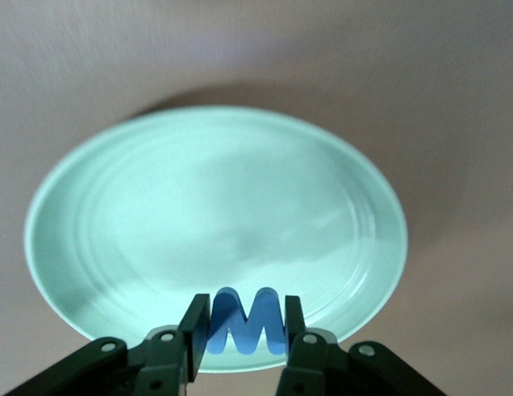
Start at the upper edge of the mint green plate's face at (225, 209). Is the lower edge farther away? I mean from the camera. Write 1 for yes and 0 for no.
1
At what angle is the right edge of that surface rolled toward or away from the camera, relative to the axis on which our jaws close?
away from the camera by 3 degrees
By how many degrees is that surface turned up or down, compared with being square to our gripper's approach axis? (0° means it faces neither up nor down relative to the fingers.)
down by 31 degrees
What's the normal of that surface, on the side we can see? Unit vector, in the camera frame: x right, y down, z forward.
[0.04, 0.58, -0.81]
